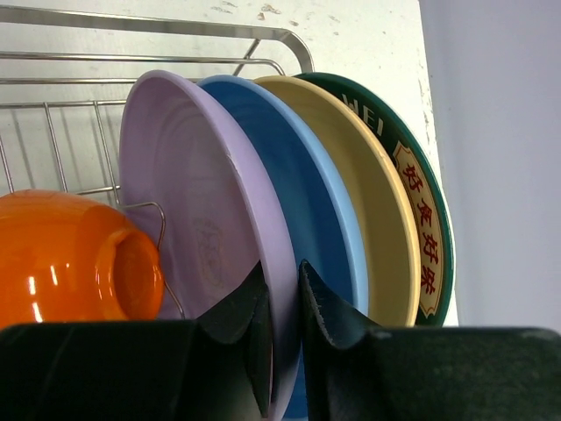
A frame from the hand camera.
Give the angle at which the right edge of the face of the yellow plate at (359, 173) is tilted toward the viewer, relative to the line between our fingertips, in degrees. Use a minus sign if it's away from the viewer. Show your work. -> Normal (right, down, forward): (-0.71, 0.17, -0.69)
Line between the fingertips: (1.00, 0.00, -0.02)
Result: 44
